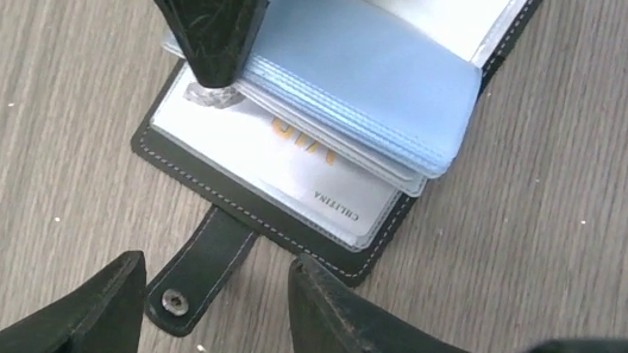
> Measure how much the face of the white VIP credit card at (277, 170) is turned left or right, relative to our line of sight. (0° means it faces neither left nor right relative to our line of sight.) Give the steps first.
Normal (right, down, forward): [-0.02, -0.11, -0.99]
Result: Left by 5°.
